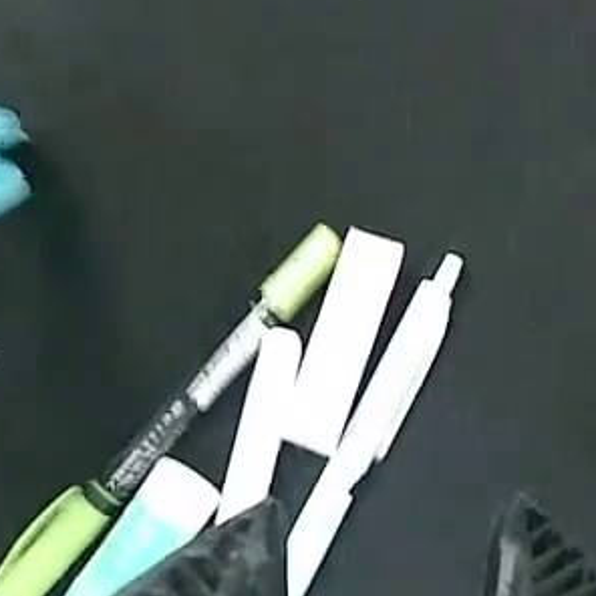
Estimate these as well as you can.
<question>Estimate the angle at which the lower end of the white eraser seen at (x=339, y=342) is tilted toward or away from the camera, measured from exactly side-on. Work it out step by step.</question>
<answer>Ends: lower (x=303, y=447); upper (x=376, y=234)
Axis, upper to lower (right, down, forward): [-0.33, 0.94, -0.12]
Result: Toward the camera by 5°.</answer>
